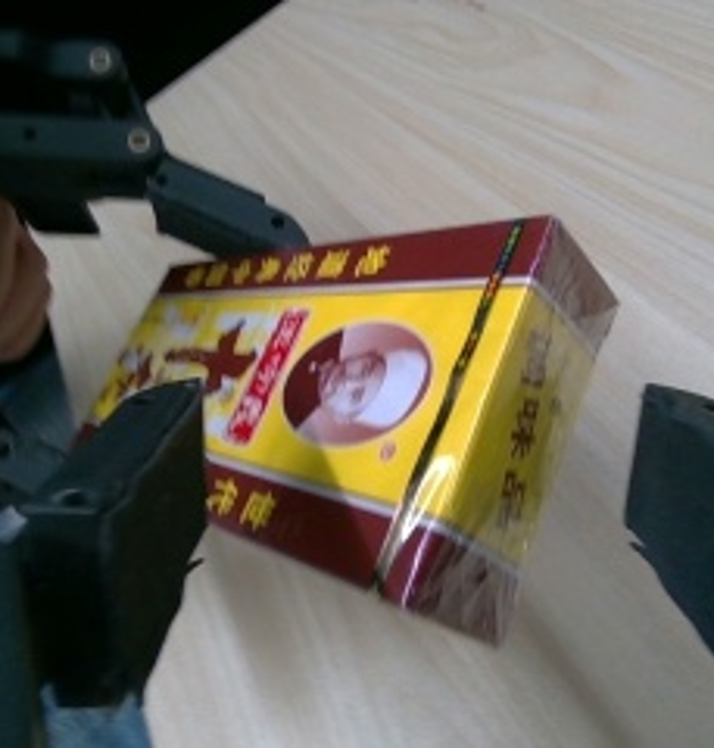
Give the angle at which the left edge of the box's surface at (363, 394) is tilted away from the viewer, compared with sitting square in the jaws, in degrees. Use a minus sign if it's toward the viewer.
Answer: 39
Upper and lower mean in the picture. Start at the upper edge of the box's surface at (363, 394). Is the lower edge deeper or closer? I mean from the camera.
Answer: Closer.
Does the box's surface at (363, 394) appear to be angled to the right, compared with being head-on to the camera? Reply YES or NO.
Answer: NO
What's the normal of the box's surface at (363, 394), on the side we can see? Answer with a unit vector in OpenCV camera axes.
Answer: [-0.62, -0.43, -0.66]
